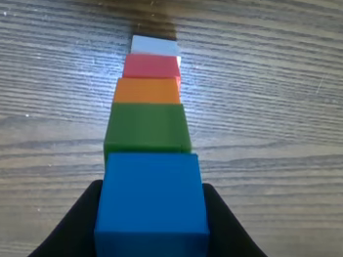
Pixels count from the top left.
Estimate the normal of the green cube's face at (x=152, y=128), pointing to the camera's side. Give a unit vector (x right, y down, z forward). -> x=0.01, y=-0.78, z=-0.63
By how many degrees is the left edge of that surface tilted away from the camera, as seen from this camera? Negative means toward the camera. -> 2
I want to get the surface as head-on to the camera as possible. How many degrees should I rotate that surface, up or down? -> Turn it 51 degrees down
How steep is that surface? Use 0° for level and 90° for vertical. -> 83 degrees
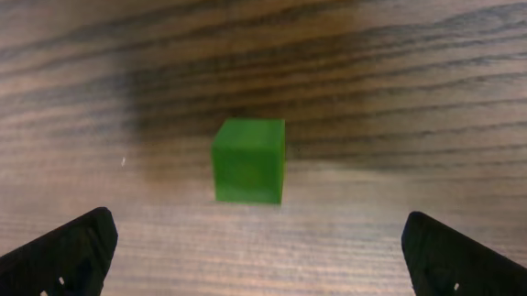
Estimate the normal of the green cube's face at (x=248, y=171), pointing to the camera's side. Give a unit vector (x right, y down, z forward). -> x=-0.13, y=0.39, z=-0.91
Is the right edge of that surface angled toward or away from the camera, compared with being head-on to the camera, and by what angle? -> 11 degrees toward
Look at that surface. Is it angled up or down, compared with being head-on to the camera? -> Down
